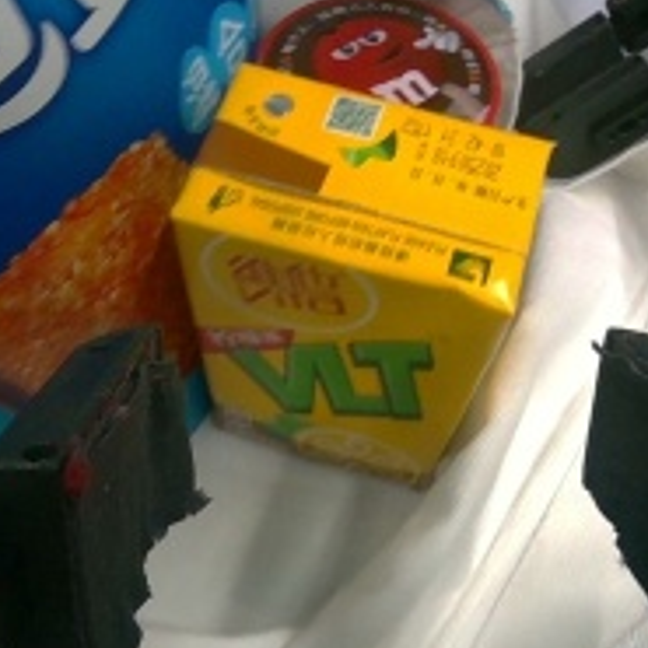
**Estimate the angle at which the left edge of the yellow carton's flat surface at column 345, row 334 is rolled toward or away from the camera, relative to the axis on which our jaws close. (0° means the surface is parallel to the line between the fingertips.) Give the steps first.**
Normal (right, down, forward): [-0.29, 0.81, -0.50]
Line between the fingertips: [1.00, 0.00, 0.02]
Result: Away by 17 deg

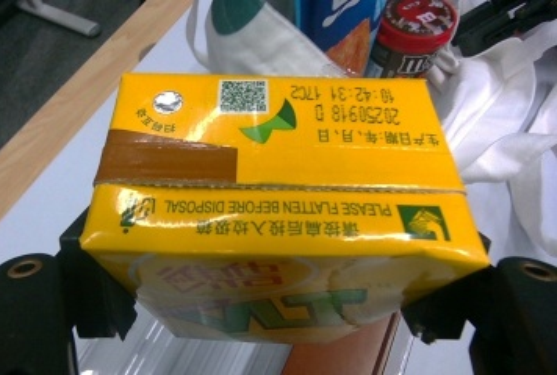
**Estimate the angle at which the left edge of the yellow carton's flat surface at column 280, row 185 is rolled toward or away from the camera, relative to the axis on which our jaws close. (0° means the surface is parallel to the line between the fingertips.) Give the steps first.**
Normal (right, down, forward): [0.10, -0.47, -0.88]
Line between the fingertips: [0.99, 0.00, 0.15]
Result: Away by 2 deg

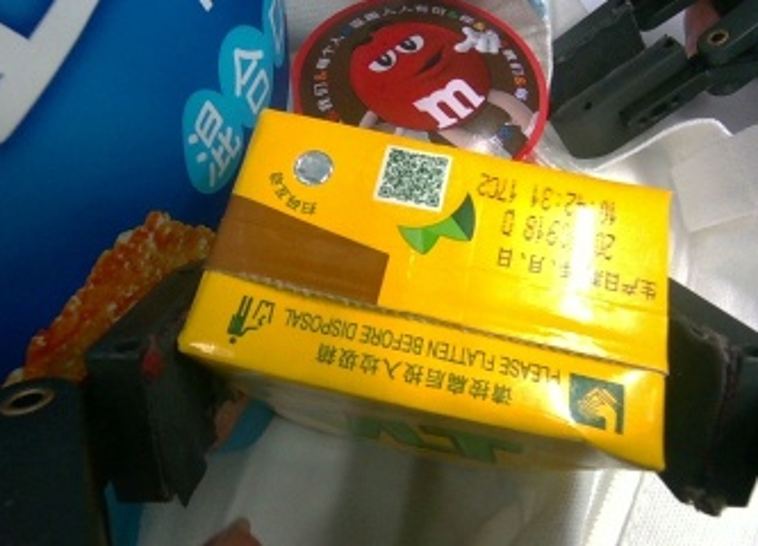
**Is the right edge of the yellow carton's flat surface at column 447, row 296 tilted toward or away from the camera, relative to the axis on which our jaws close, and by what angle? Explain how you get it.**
Normal (right, down, forward): [-0.01, -0.33, -0.95]
Line between the fingertips: [1.00, 0.00, 0.03]
Result: Toward by 2 deg

